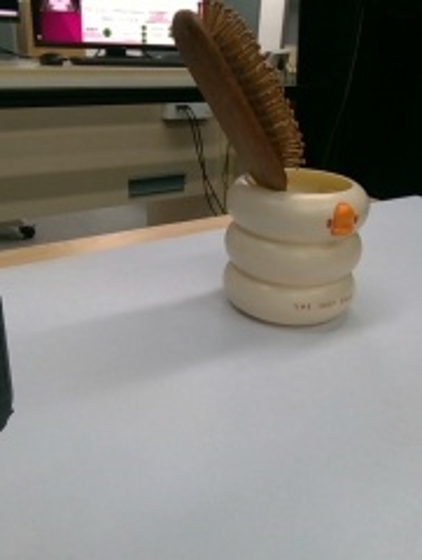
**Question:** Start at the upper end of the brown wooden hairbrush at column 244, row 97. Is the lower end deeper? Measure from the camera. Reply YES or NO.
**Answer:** YES

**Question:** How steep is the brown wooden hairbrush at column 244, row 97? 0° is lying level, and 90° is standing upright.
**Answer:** 56 degrees

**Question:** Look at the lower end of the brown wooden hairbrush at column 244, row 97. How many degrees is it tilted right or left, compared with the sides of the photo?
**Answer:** Right by 29 degrees

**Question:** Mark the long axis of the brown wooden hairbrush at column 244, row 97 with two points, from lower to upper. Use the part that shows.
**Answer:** column 292, row 184 and column 192, row 2

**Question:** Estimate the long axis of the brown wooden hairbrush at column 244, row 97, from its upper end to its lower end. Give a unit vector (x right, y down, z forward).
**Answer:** x=0.51, y=0.75, z=0.42

